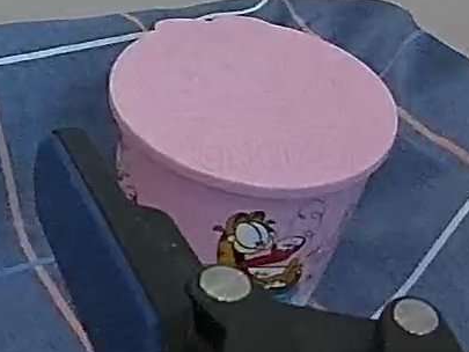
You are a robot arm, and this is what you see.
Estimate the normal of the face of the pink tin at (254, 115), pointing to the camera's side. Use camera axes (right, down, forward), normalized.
x=0.19, y=-0.77, z=-0.61
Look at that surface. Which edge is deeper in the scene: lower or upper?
upper
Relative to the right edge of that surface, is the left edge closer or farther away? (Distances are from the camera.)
closer
